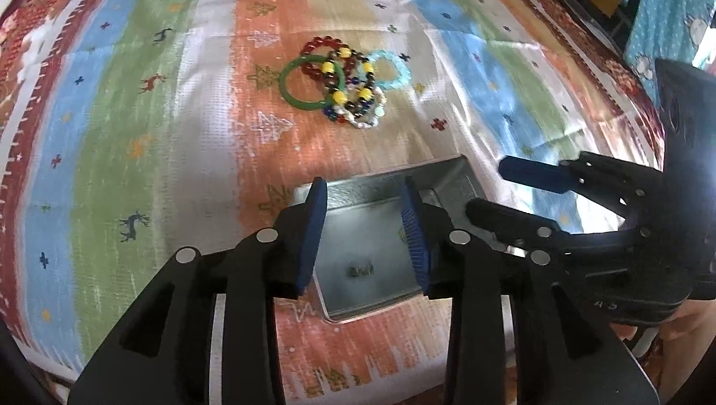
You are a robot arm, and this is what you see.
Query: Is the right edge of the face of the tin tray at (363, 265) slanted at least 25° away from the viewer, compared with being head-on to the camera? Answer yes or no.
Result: No
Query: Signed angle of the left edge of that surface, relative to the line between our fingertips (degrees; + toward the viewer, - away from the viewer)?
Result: 14
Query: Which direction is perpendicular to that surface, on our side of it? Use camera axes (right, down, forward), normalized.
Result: (0.23, -0.31, -0.92)
